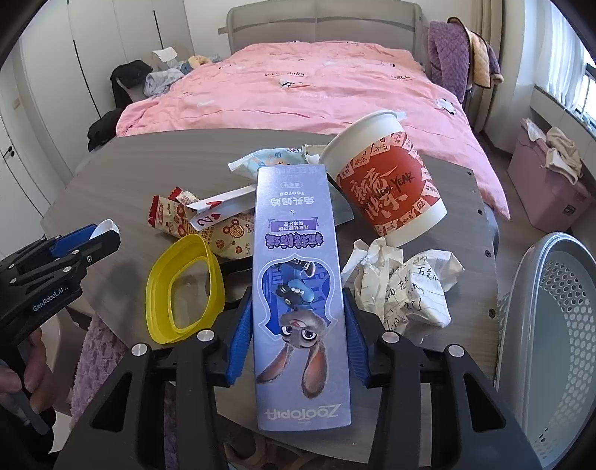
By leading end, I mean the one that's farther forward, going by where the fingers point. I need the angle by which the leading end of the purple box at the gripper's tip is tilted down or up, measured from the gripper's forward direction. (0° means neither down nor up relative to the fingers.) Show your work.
Ends: upper (292, 165); lower (306, 430)
Axis, lower to upper (right, down, forward): (-0.05, -0.88, 0.47)
Fingers: (0.00, -0.25, 0.97)
Result: Up by 48°
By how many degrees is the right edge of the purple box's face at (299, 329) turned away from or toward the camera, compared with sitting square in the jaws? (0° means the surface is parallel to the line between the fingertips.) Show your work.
Normal (right, down, forward): (-0.01, -0.47, -0.88)
Line between the fingertips: (1.00, 0.00, 0.00)
Result: Toward the camera by 1°
